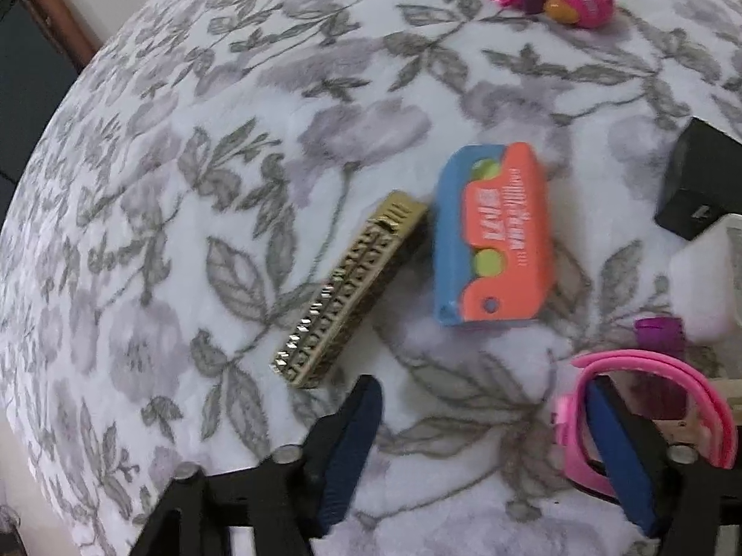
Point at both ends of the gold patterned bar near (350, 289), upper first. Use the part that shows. (418, 197) and (287, 384)
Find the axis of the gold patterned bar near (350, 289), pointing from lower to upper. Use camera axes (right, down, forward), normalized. [0.59, -0.81, 0.07]
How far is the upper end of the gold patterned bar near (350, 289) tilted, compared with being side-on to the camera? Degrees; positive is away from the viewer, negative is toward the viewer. 1
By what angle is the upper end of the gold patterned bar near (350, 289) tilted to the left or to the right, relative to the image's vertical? 35° to the right
